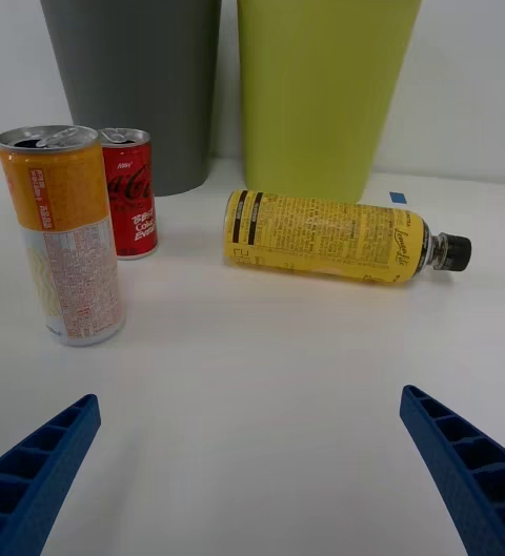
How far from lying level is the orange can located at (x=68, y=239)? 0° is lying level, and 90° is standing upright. 89 degrees
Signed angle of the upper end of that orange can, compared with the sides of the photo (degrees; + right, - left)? -12
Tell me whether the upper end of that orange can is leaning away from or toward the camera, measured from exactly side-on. Toward the camera
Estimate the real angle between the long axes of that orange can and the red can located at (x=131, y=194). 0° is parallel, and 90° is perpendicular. 2 degrees
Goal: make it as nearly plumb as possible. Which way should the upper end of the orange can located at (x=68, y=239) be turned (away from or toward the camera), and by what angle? Turn it 1 degree away from the camera
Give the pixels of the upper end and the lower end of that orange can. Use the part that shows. (x=44, y=125) and (x=91, y=344)
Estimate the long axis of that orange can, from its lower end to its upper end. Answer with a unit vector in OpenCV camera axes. (0.06, -0.82, -0.56)
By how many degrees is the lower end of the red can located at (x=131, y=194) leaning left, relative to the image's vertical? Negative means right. -7
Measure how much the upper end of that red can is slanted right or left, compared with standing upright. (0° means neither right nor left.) 1 degree left
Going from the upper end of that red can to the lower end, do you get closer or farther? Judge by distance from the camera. Farther
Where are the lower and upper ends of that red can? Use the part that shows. (x=139, y=256) and (x=123, y=128)
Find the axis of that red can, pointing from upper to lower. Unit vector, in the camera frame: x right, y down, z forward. (-0.04, 0.84, 0.55)
